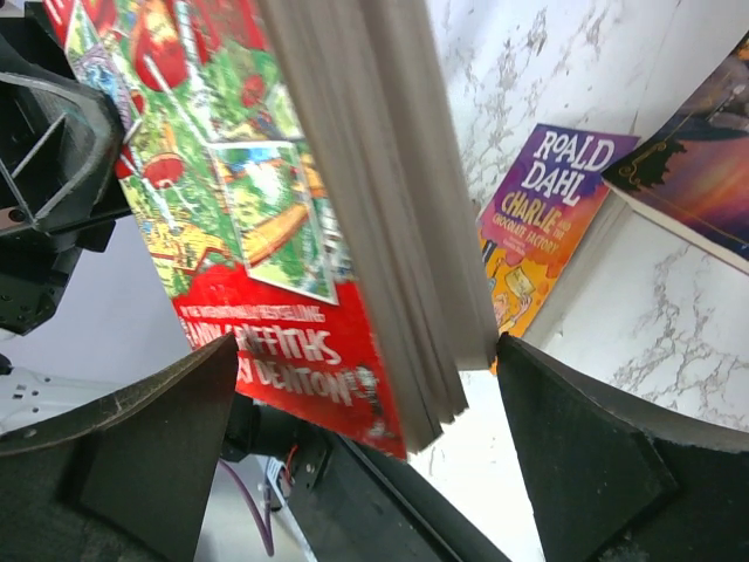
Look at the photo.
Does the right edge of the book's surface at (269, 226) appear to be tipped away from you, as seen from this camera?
no
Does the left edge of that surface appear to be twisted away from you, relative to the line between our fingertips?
yes
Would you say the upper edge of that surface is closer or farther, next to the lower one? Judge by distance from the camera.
closer
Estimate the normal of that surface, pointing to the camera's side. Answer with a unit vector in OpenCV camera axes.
(-0.66, 0.41, -0.63)
